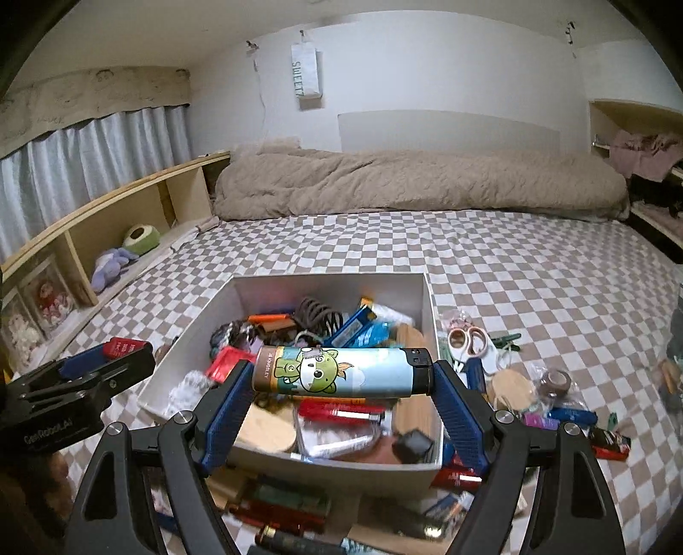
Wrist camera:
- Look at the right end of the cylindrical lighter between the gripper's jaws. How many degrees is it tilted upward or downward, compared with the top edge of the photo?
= downward by 1 degree
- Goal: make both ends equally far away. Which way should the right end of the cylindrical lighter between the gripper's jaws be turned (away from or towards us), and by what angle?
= turn it away from us by 5 degrees
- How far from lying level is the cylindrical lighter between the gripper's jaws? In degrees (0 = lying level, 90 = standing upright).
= 2 degrees
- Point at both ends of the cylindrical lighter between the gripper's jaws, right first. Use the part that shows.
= column 433, row 371 and column 252, row 368
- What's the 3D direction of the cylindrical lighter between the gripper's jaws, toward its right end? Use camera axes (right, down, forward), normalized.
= x=1.00, y=-0.01, z=-0.08
